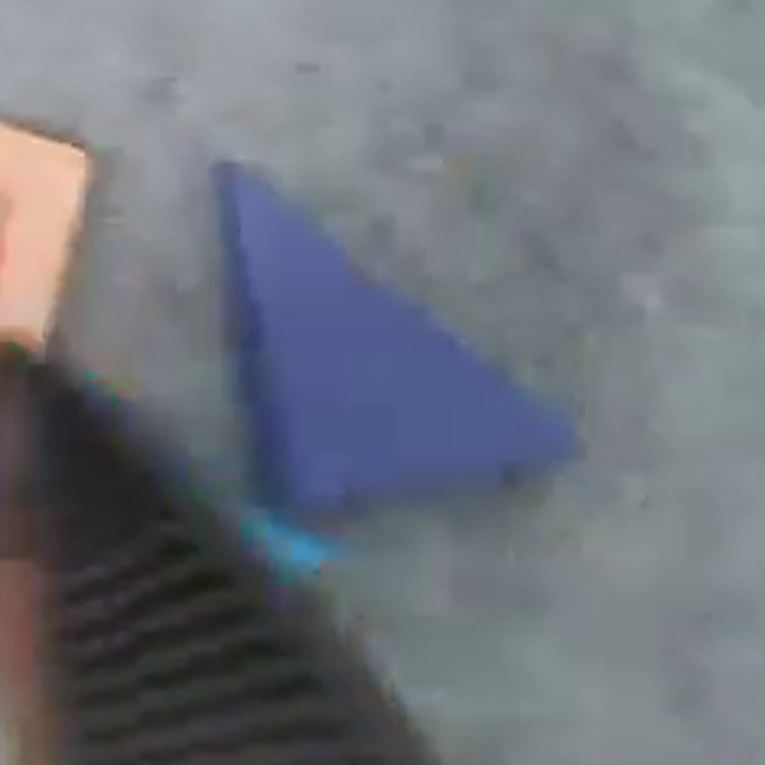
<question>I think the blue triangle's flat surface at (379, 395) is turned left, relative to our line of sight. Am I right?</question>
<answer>No.</answer>
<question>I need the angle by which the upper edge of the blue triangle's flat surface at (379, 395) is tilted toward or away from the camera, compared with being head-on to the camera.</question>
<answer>Away by 3°.</answer>
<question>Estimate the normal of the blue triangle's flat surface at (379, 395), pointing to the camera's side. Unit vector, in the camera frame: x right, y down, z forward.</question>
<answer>(0.45, -0.06, -0.89)</answer>
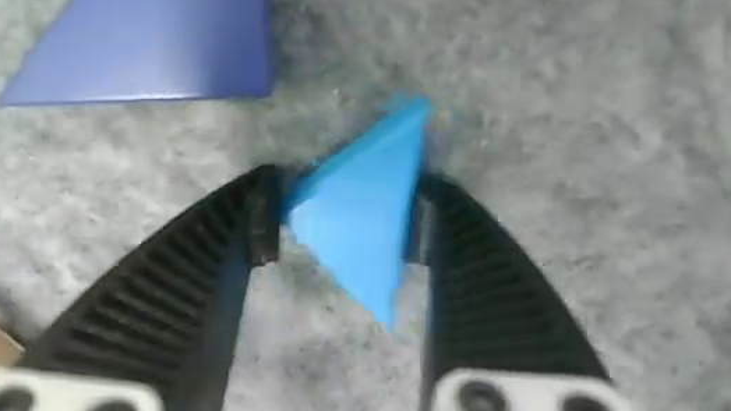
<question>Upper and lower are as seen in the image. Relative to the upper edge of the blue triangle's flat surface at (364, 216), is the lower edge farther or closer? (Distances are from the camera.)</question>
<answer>Farther.</answer>
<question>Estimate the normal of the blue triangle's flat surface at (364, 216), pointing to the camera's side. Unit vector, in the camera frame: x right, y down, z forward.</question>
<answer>(-0.02, 0.45, -0.89)</answer>
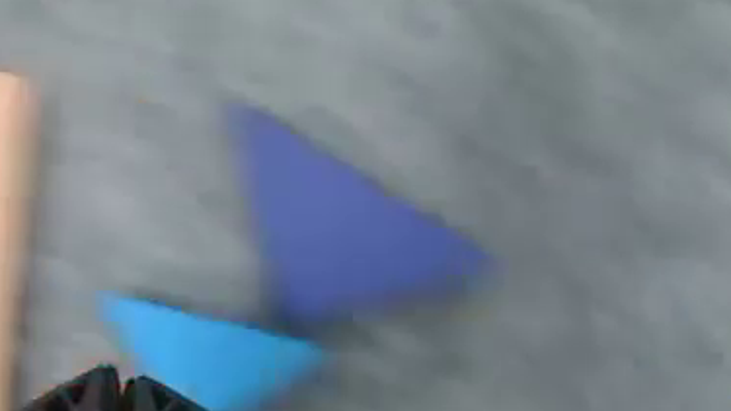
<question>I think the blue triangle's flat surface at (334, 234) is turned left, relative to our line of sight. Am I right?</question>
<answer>No.</answer>
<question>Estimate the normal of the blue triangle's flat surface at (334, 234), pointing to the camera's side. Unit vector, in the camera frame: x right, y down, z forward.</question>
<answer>(0.31, -0.16, -0.94)</answer>
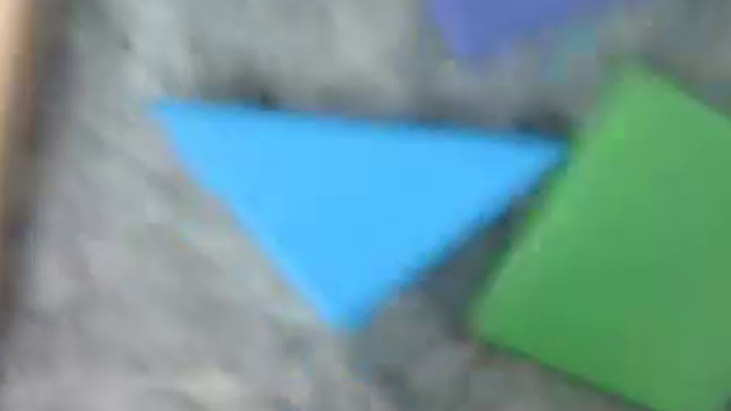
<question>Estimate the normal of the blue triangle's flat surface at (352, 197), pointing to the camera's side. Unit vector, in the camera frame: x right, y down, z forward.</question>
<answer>(-0.02, 0.12, -0.99)</answer>
